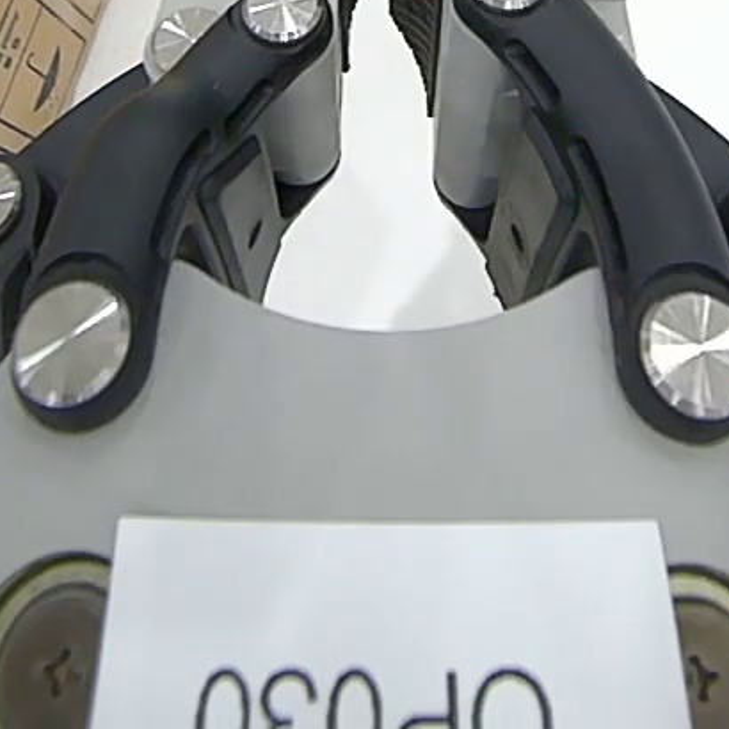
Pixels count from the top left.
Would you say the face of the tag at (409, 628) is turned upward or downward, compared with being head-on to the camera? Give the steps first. Normal (right, down, forward): [-0.03, -0.39, -0.92]
Result: upward
